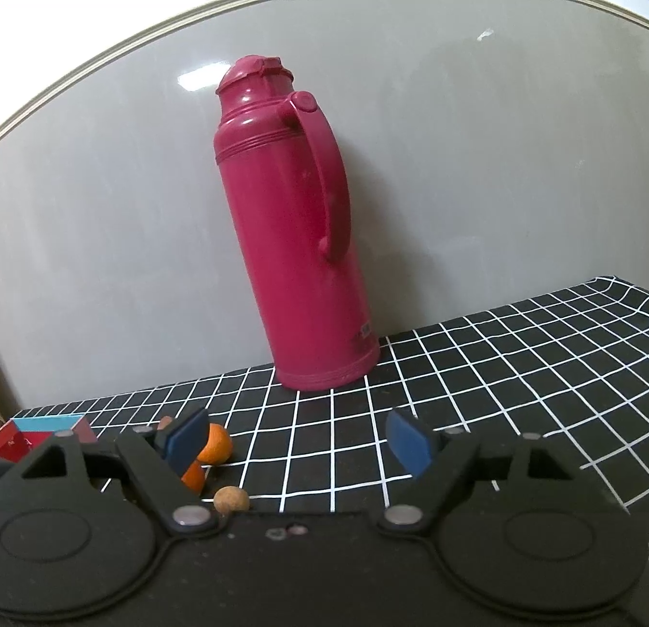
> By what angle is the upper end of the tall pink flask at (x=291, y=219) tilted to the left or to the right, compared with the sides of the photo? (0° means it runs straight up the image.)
To the left by 14 degrees
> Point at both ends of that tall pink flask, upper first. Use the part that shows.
(x=250, y=55) and (x=330, y=388)
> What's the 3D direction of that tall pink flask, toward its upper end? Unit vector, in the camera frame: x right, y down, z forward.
[-0.20, -0.93, -0.31]
